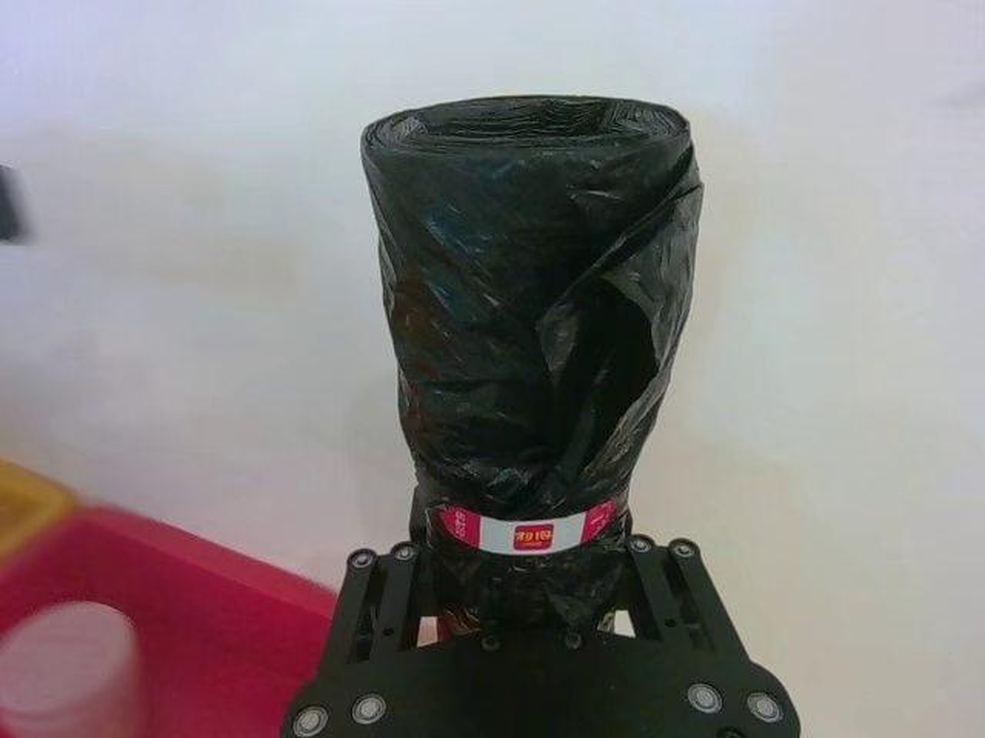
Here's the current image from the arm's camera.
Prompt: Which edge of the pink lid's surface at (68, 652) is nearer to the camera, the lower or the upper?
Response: The lower edge

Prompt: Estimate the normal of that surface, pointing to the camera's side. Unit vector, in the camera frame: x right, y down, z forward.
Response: (0.19, -0.80, -0.56)

